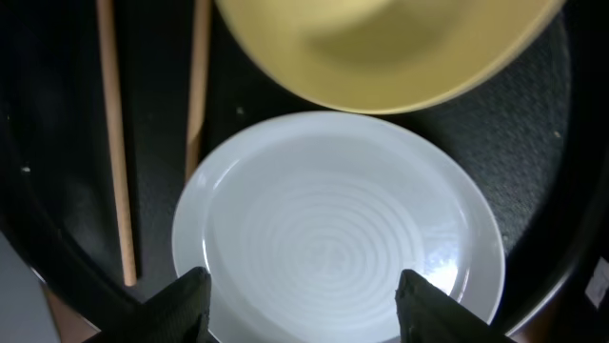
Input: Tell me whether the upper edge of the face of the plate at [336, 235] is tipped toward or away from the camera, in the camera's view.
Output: Toward the camera.
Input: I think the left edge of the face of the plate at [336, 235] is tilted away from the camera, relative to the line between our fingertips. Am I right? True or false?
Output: True.
